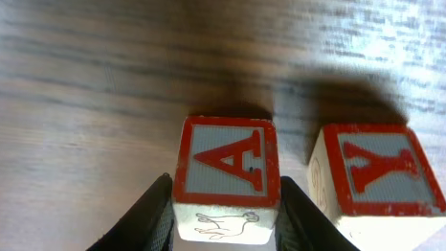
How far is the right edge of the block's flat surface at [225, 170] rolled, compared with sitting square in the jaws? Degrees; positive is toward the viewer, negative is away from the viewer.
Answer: -2
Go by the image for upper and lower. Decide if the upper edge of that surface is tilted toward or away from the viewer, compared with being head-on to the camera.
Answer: away
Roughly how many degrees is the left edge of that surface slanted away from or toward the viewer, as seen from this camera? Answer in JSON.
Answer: {"direction": "toward", "degrees": 2}
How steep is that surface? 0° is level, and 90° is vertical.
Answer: 90 deg
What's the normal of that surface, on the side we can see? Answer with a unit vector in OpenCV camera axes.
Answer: (0.03, -0.58, -0.81)
